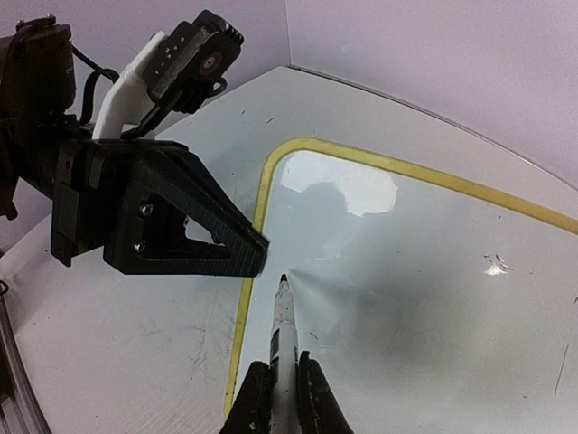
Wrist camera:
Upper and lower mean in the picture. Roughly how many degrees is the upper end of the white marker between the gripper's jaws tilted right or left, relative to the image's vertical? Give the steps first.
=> Ends: upper <284, 274>; lower <285, 433>
Result: 0 deg
